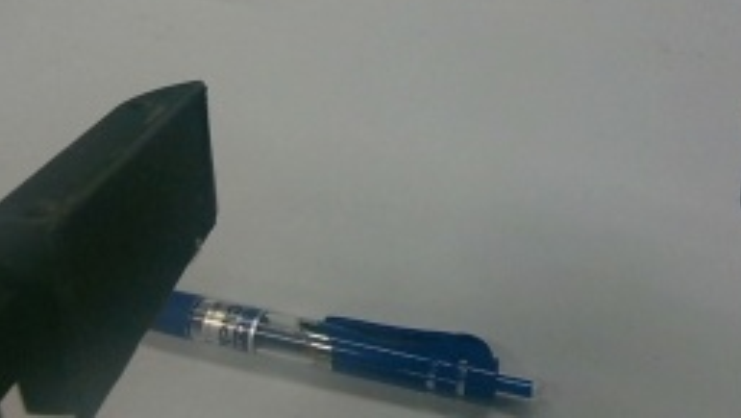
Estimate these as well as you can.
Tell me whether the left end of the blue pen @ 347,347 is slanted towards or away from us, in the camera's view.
Away.
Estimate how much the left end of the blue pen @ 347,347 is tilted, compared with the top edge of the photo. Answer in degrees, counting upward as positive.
10
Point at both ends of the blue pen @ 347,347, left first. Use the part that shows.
157,312 and 533,379
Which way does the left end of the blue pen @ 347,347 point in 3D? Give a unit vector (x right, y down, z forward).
[-0.96, -0.13, 0.24]
